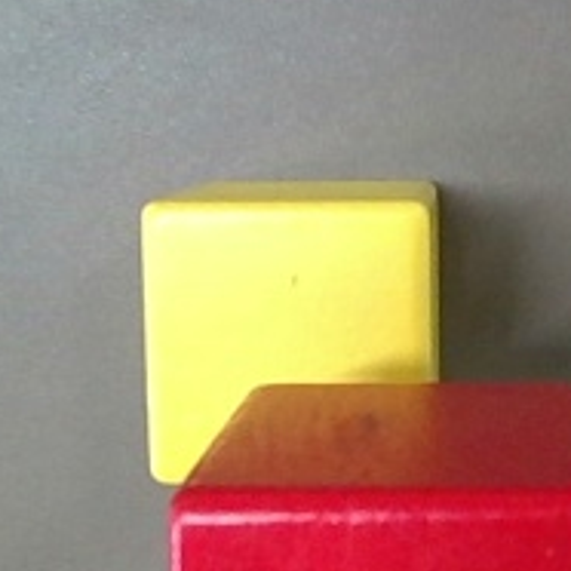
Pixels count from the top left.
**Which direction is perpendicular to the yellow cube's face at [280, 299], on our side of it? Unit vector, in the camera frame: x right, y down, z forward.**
[-0.16, 0.17, -0.97]

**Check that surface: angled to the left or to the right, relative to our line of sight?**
Left.

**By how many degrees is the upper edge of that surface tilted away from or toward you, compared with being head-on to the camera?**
Toward by 11 degrees.

